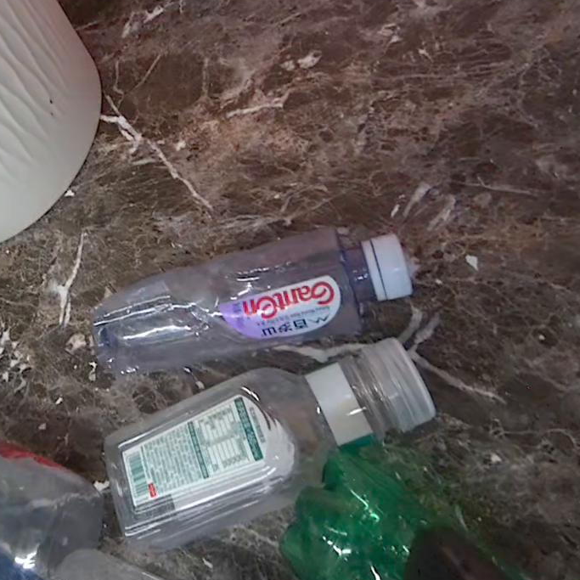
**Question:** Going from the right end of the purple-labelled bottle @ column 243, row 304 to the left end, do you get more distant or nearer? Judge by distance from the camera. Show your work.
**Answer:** Ends: left column 94, row 345; right column 407, row 260
Axis, right to left (right, down, forward): [-0.95, 0.27, 0.15]
Result: more distant

